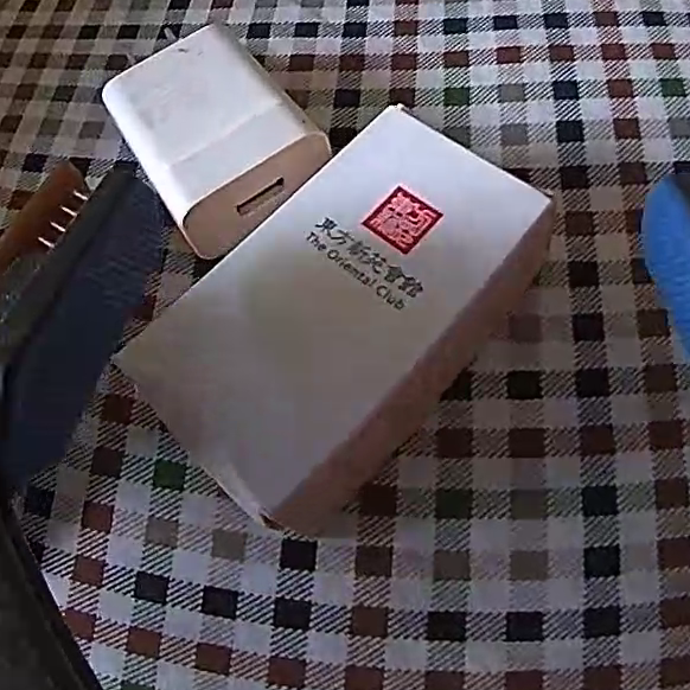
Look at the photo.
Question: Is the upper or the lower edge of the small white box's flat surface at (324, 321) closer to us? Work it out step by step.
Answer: Normal (right, down, forward): x=-0.13, y=-0.33, z=-0.94
Result: the lower edge

